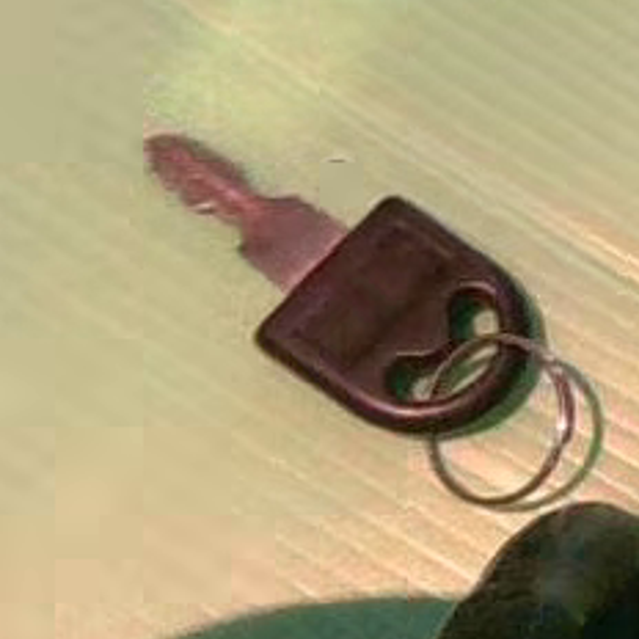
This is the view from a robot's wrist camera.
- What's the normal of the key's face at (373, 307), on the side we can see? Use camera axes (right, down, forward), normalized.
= [-0.19, -0.44, -0.88]
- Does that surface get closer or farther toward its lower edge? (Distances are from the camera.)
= closer
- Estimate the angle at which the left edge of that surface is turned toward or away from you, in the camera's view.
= away by 10 degrees
